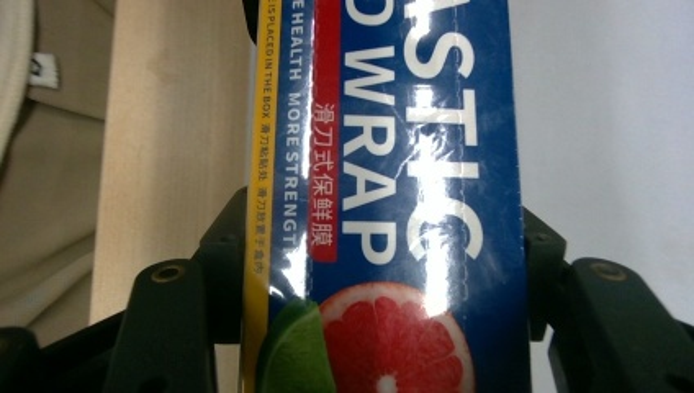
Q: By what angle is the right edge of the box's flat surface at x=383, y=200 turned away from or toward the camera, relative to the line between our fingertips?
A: 2° toward.
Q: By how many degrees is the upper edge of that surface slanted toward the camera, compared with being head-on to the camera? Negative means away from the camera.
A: -5
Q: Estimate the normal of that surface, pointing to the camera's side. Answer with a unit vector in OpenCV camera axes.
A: x=-0.03, y=-0.10, z=-0.99
